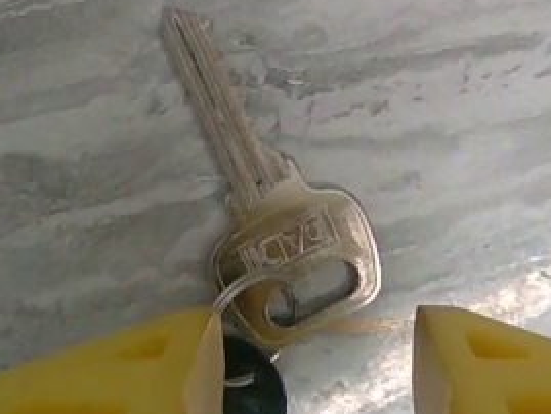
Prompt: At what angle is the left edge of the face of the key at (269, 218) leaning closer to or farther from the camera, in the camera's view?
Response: Closer by 5 deg

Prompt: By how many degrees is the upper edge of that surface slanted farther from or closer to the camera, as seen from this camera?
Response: Closer by 12 deg

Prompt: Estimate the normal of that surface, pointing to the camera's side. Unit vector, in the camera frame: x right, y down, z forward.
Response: (0.09, 0.19, -0.98)

